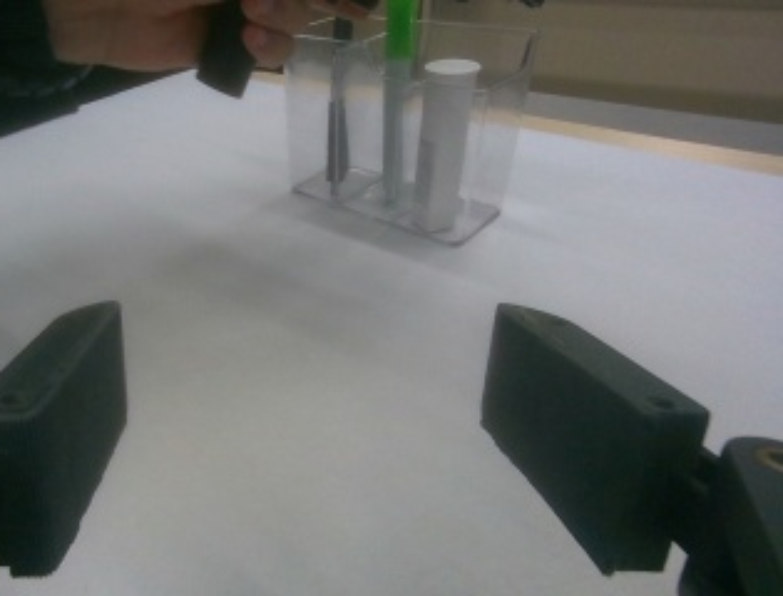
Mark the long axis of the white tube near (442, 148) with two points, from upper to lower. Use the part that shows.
(452, 60) and (433, 230)

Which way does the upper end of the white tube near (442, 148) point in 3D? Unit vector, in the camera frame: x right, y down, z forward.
(0.05, -0.78, -0.62)

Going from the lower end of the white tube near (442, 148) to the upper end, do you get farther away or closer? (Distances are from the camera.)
Closer.

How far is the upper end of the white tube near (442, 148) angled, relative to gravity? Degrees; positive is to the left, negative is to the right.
1

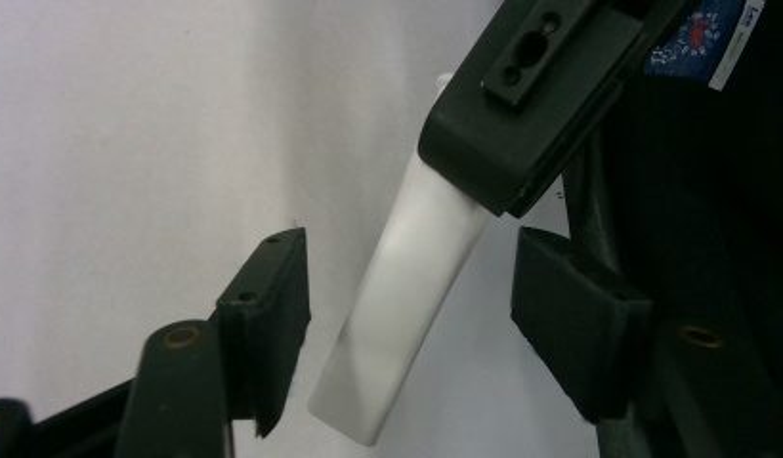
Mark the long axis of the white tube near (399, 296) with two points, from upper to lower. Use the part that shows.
(457, 171) and (337, 431)

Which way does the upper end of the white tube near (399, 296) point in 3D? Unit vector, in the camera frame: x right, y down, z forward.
(0.39, -0.90, -0.20)

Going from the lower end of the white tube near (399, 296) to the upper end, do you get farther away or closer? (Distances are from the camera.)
Closer.

